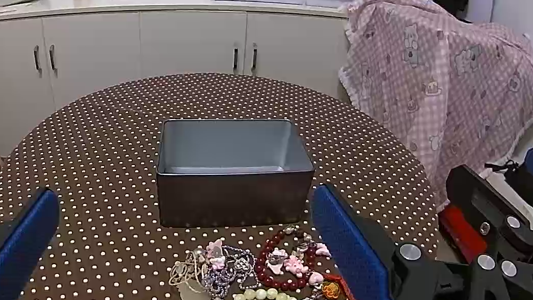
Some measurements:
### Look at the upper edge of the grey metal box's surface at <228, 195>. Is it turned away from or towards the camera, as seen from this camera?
Towards the camera.

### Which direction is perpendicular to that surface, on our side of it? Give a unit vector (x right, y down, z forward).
(0.21, 0.57, -0.79)

